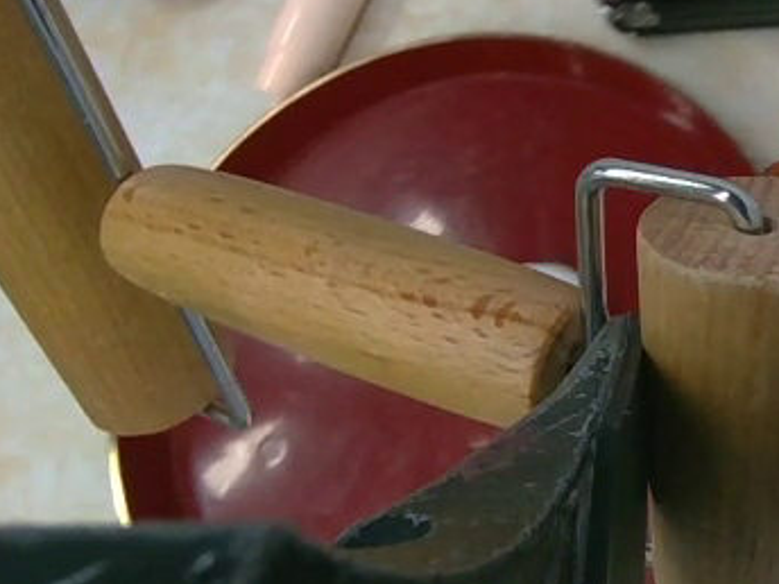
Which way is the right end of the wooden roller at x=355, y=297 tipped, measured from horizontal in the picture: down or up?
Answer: Down.
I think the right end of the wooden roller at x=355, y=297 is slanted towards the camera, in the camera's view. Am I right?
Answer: Yes.
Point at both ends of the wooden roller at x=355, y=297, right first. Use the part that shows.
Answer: x=569, y=374 and x=107, y=207
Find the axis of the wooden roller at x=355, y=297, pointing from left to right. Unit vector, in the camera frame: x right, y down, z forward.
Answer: (0.75, 0.29, -0.60)
